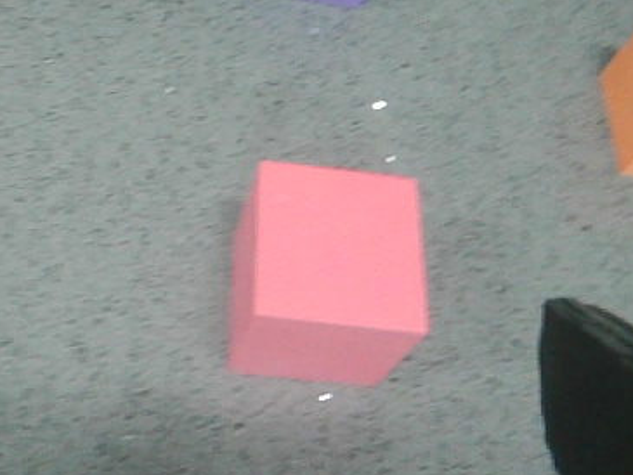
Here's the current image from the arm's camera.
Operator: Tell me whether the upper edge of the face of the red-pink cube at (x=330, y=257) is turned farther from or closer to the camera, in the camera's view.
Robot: farther from the camera
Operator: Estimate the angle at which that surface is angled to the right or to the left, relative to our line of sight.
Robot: 15° to the right
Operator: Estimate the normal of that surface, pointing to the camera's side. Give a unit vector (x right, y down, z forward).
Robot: [0.22, -0.44, -0.87]
